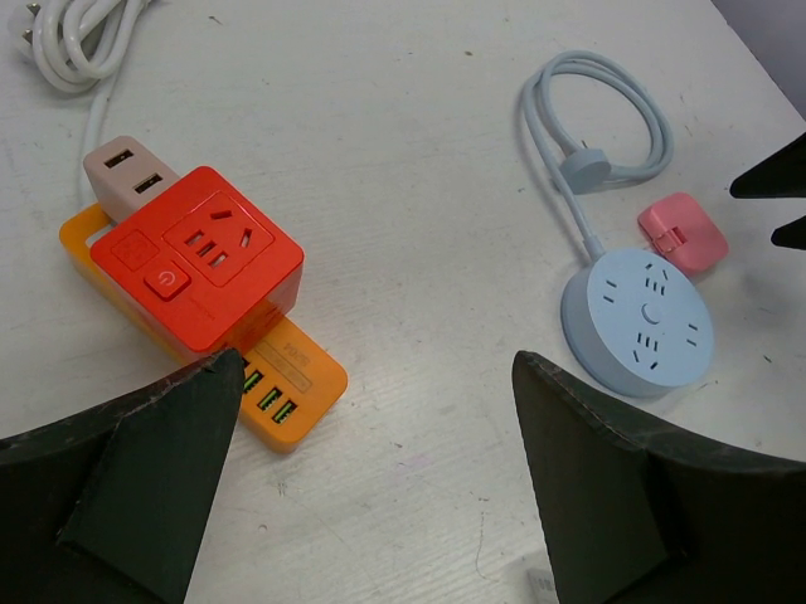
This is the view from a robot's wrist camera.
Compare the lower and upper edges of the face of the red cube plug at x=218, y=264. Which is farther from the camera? the upper edge
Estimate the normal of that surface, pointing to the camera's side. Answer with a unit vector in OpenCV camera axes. x=0.27, y=-0.32, z=-0.91
